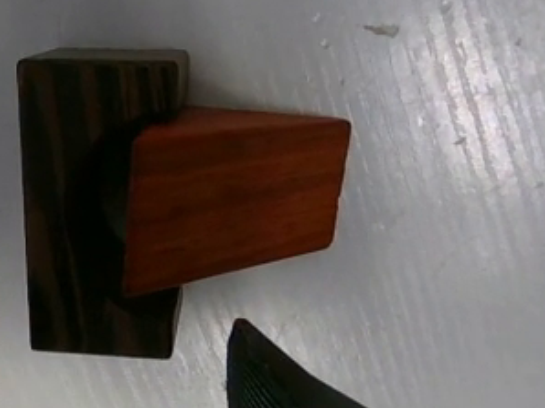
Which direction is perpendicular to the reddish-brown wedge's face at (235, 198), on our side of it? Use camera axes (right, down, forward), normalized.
(0.72, 0.21, -0.66)
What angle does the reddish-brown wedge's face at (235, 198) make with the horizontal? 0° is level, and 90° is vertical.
43 degrees
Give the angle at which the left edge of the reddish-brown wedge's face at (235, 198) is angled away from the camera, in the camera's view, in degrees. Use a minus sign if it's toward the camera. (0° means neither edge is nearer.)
-44
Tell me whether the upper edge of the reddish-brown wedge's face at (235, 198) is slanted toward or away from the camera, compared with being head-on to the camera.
Toward
